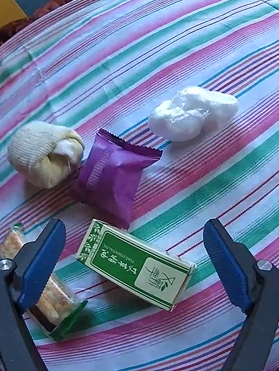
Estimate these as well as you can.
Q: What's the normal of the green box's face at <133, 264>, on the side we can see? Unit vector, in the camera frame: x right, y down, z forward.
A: x=-0.32, y=-0.25, z=-0.92
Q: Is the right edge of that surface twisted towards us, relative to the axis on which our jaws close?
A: yes
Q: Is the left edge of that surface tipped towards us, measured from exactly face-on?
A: no
